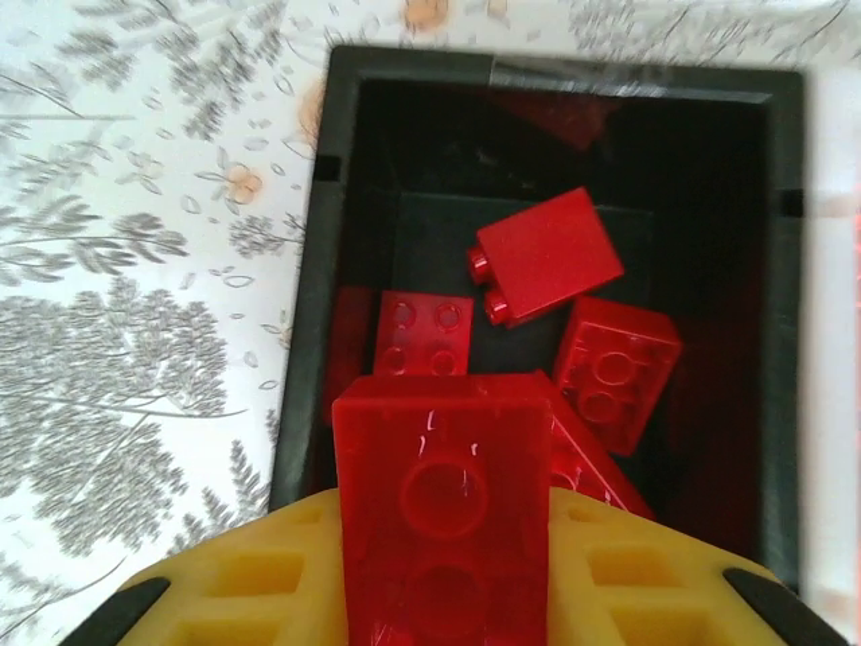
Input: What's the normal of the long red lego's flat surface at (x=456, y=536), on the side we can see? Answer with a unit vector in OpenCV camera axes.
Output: [-0.05, 0.03, -1.00]
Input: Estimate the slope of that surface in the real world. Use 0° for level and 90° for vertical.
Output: 9°.
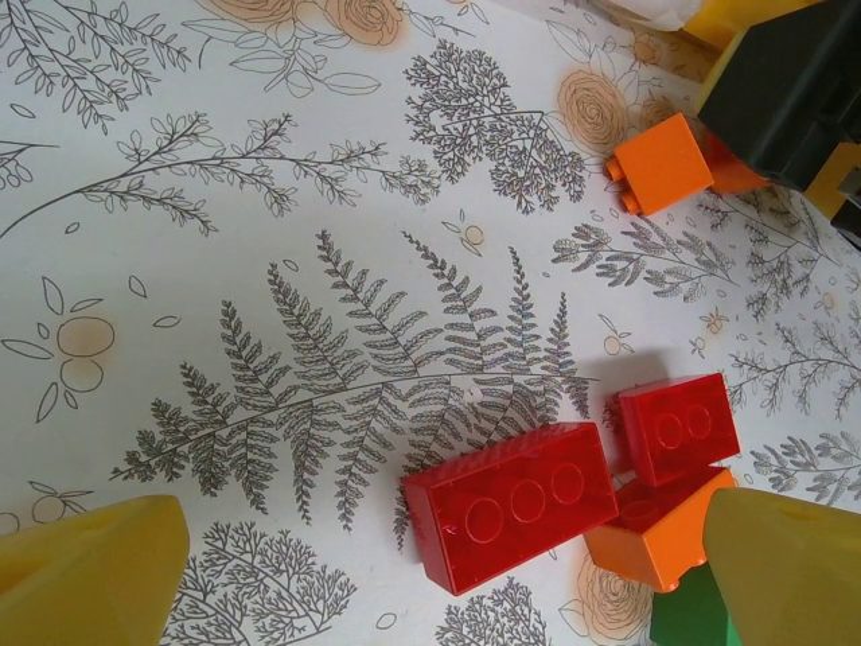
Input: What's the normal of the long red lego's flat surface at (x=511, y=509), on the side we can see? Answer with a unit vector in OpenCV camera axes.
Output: [0.39, -0.22, -0.89]
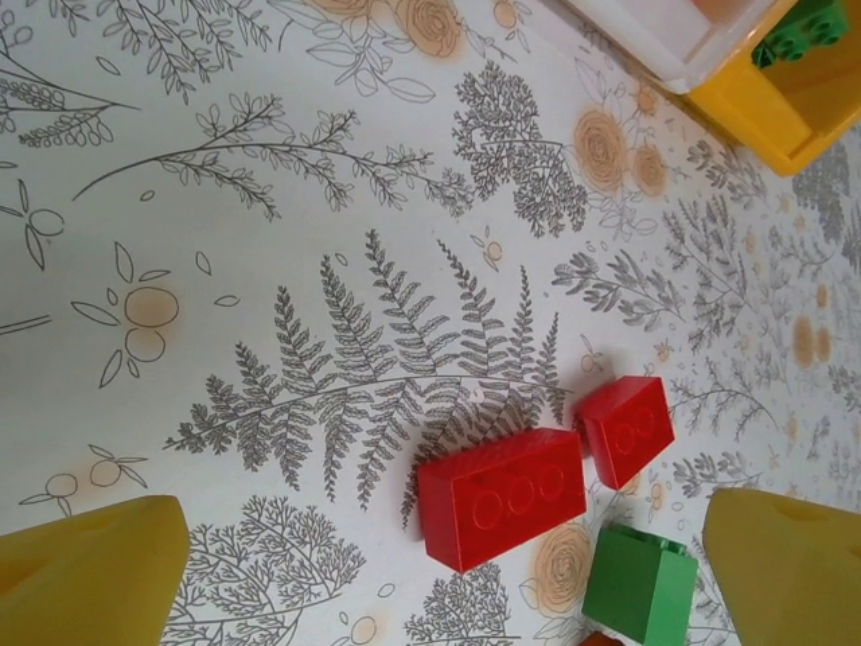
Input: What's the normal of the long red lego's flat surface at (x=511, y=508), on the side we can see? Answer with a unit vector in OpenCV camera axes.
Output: [0.57, -0.13, -0.81]
